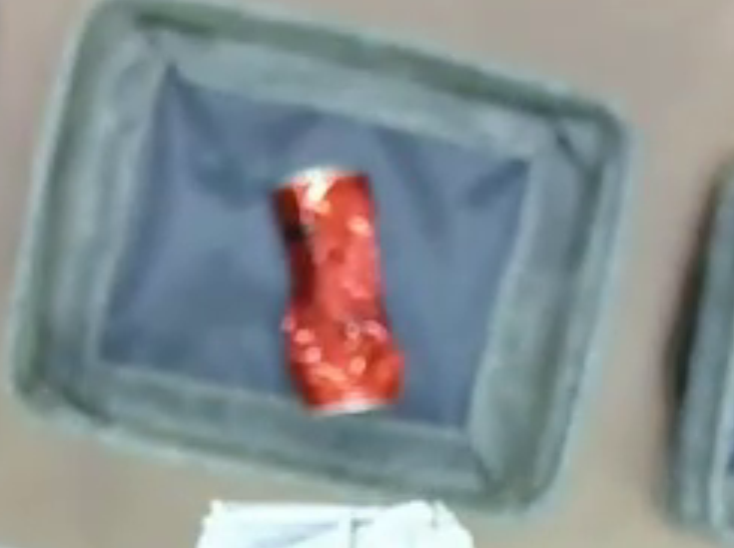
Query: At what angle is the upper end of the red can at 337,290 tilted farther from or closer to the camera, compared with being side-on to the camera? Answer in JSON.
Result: {"direction": "closer", "degrees": 5}
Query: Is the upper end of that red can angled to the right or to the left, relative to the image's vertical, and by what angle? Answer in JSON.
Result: {"direction": "left", "degrees": 6}
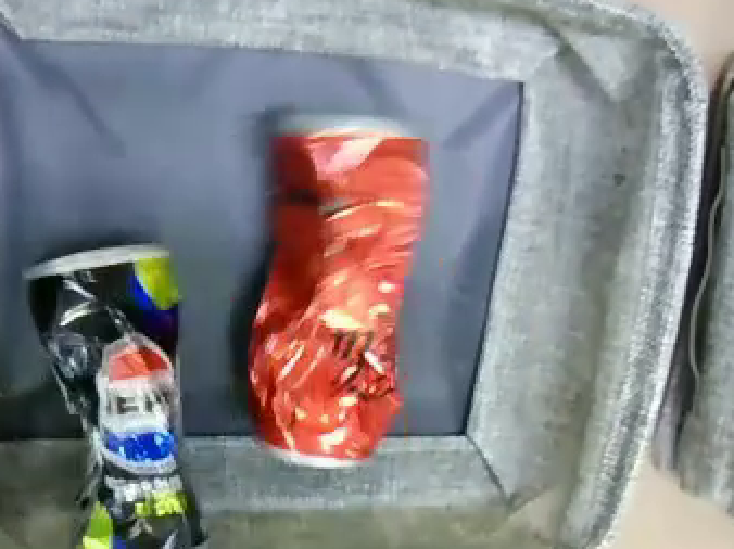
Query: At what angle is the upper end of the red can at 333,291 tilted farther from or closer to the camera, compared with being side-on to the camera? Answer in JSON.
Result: {"direction": "closer", "degrees": 11}
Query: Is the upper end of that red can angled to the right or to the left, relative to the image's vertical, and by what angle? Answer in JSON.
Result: {"direction": "right", "degrees": 8}
